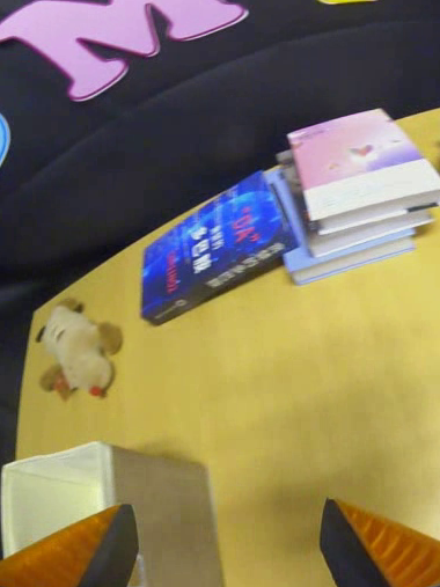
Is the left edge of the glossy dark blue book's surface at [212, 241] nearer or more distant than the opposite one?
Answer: more distant
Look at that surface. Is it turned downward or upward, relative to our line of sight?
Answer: upward
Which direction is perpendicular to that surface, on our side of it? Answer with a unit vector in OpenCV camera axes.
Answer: [-0.64, -0.46, -0.61]
